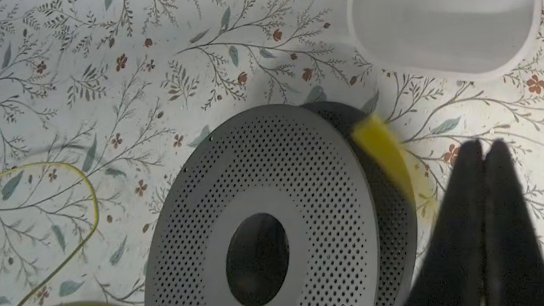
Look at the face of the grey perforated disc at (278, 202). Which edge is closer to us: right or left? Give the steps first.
Normal (right, down, forward): (-0.65, 0.07, -0.76)
Result: Right.

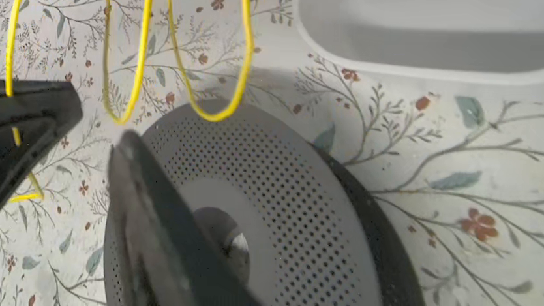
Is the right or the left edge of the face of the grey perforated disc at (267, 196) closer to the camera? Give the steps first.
Normal (right, down, forward): (-0.46, -0.23, -0.86)
Result: Right.

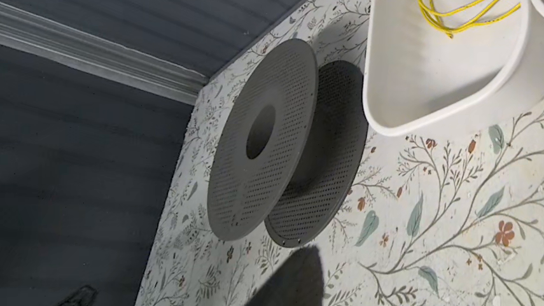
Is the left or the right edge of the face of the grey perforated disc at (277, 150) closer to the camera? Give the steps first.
Normal (right, down, forward): (-0.87, -0.26, -0.43)
Result: Right.

